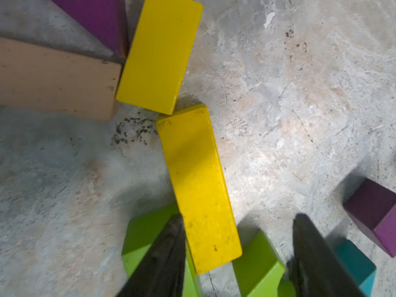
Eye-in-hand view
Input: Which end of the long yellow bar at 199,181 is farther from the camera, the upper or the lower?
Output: lower
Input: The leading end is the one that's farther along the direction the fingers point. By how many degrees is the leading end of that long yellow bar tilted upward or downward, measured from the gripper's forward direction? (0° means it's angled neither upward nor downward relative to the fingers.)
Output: up by 70 deg
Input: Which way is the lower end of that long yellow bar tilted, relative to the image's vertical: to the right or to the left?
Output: right
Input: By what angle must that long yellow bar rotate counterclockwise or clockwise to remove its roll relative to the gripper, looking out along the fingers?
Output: turn it CW by 13 deg
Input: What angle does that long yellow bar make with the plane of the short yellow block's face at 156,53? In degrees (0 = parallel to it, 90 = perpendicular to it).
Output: 1 deg
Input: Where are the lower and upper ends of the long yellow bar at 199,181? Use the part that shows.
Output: 219,266 and 182,109
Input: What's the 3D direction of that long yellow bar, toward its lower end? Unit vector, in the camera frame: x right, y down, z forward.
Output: [0.25, 0.92, 0.30]
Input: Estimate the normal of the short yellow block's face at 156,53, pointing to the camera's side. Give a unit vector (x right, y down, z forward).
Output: [0.10, 0.30, -0.95]
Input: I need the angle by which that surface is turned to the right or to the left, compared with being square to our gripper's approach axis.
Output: right by 16 deg
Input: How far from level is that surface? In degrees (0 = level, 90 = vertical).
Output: 0 deg
